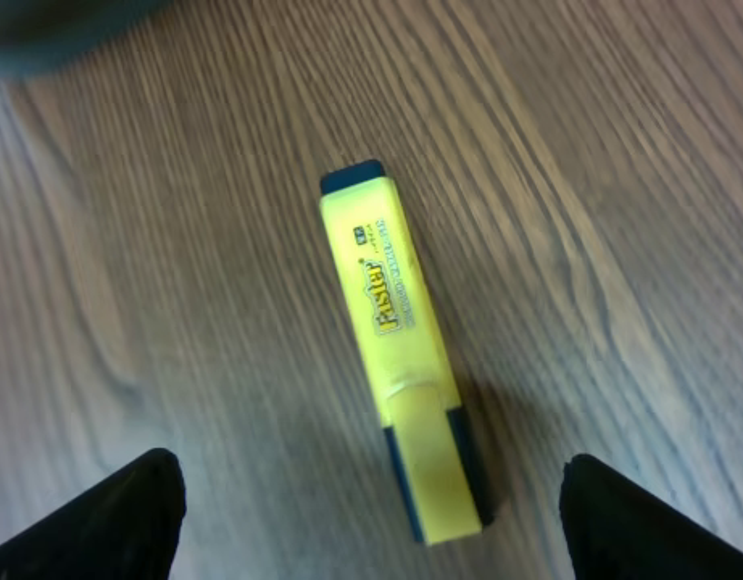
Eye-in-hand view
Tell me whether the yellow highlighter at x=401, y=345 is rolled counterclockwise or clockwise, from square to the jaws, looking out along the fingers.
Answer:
CCW
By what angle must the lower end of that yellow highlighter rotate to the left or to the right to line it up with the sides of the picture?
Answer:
Turn it left by 17 degrees
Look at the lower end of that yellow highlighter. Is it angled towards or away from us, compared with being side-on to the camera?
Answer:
Towards
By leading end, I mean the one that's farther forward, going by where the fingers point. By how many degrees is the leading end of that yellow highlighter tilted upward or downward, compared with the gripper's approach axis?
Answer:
Up by 49 degrees
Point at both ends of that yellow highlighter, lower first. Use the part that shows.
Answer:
x=458, y=537 and x=348, y=166
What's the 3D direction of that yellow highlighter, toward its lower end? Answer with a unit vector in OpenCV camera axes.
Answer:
(0.27, 0.92, -0.27)
